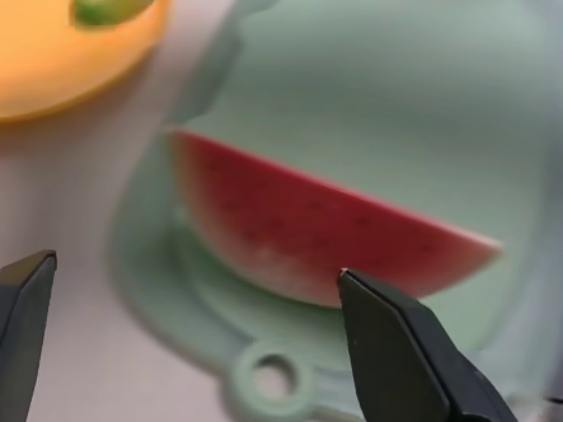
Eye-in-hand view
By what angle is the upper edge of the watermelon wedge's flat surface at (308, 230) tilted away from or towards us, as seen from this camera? towards us by 34 deg
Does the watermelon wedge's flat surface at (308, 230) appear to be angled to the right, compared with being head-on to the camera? no
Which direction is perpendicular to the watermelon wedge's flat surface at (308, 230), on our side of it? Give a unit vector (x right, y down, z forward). (-0.24, 0.51, -0.82)
